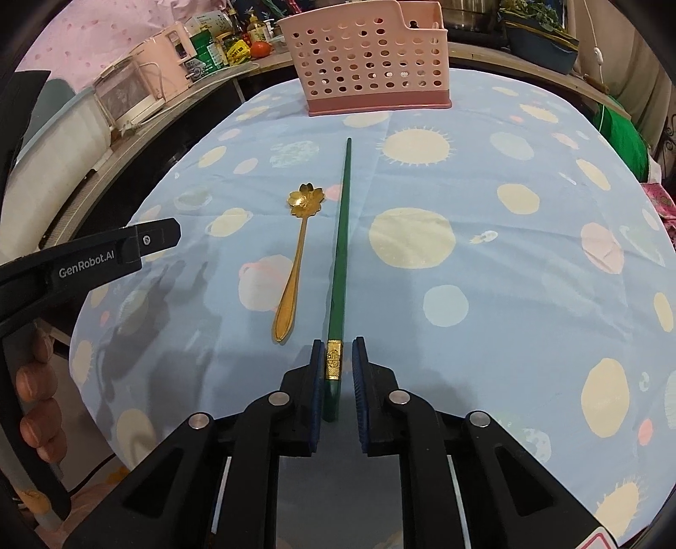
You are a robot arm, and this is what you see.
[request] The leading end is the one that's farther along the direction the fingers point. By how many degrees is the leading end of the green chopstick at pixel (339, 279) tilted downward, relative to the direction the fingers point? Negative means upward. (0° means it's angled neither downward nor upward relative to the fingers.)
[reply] -44
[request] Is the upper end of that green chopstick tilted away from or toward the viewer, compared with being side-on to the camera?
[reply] away
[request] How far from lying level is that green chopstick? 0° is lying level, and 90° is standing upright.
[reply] 1°
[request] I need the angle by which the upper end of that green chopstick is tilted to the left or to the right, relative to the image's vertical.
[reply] right by 4°
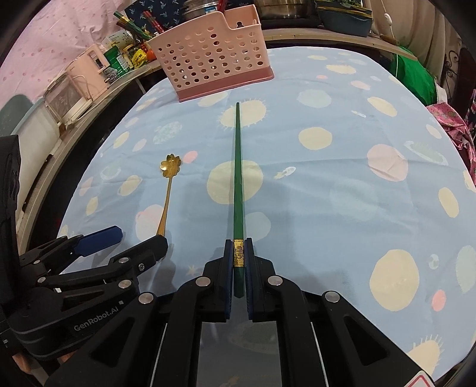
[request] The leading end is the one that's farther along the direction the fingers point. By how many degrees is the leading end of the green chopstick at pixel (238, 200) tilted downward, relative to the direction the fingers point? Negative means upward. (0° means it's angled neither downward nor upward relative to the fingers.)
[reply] -38
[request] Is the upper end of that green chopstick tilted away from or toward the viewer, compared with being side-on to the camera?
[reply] away
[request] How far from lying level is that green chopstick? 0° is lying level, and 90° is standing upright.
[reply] 5°
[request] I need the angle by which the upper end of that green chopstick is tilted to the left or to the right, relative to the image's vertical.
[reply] left by 1°
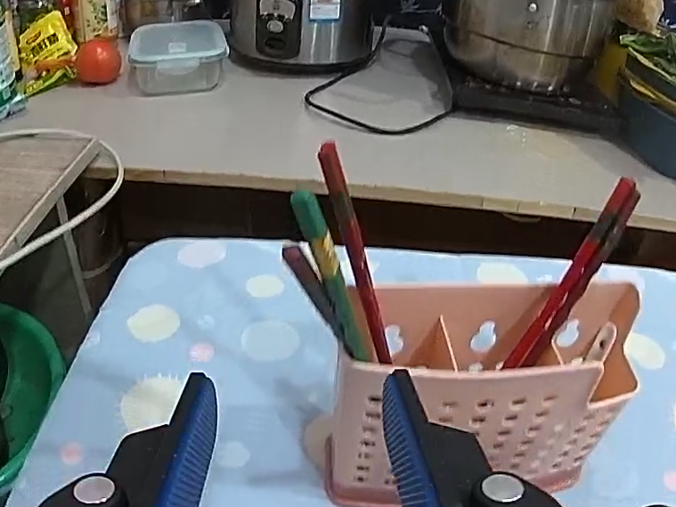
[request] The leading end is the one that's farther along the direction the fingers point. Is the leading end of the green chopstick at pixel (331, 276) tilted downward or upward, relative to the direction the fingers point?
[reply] down
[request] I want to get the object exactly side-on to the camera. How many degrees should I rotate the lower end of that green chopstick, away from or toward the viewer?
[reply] turn it toward the viewer by 47°
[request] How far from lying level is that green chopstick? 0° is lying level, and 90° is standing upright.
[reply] 72°
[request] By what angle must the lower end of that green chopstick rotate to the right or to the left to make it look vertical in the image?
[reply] turn it left by 19°
